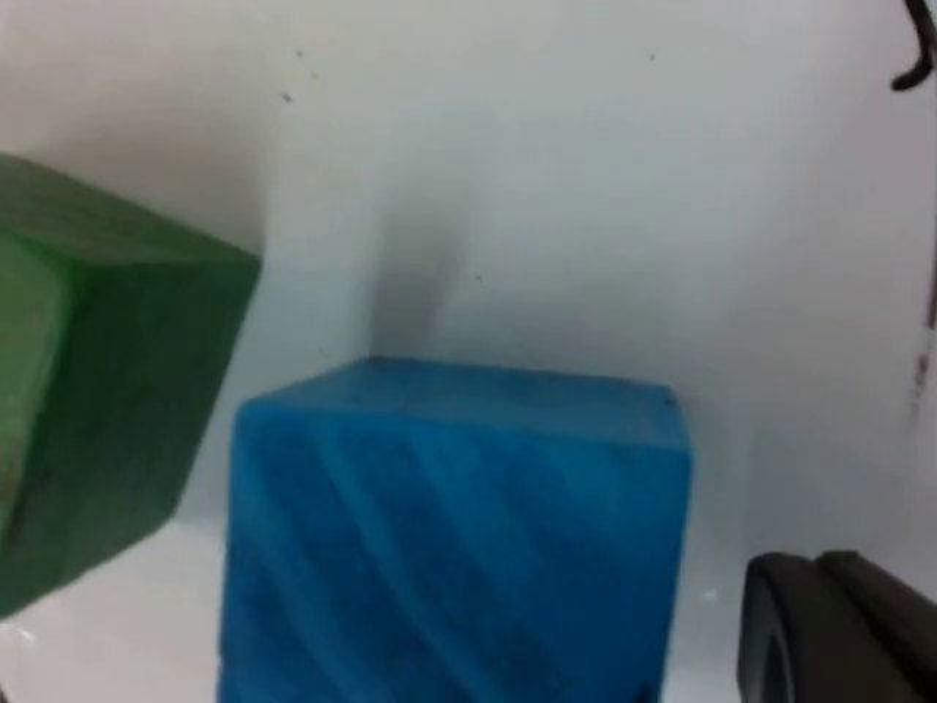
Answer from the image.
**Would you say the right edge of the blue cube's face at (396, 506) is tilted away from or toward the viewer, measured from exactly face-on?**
Toward.

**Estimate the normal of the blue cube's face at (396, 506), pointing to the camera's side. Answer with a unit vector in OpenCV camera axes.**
[-0.18, 0.06, -0.98]

